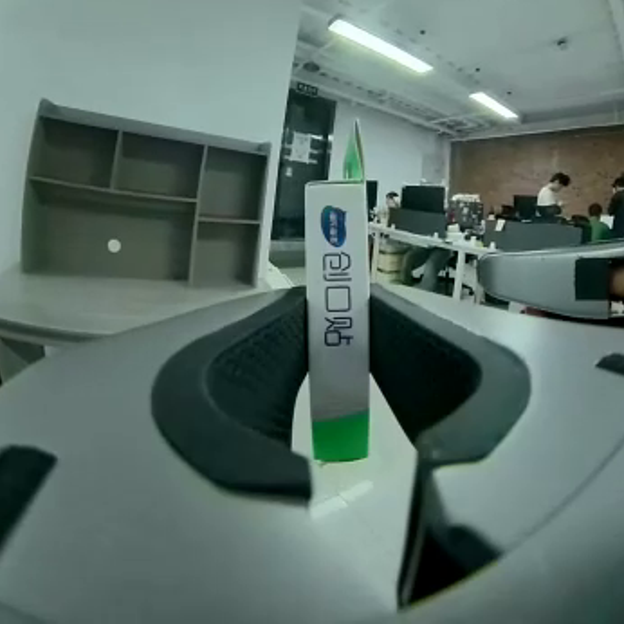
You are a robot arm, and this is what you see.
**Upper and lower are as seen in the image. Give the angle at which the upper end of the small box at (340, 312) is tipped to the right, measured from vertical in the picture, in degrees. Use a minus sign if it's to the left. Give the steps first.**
Ends: upper (337, 181); lower (340, 460)
Result: -1

